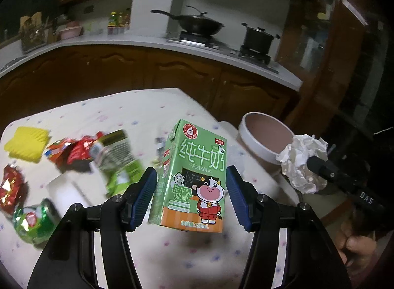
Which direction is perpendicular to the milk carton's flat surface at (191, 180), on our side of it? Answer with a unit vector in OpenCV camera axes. [0.45, -0.47, -0.76]
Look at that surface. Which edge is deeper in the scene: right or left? right
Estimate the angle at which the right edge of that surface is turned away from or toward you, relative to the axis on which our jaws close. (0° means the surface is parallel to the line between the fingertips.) 23 degrees away
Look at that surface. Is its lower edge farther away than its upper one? nope
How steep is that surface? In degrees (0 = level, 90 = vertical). 19 degrees
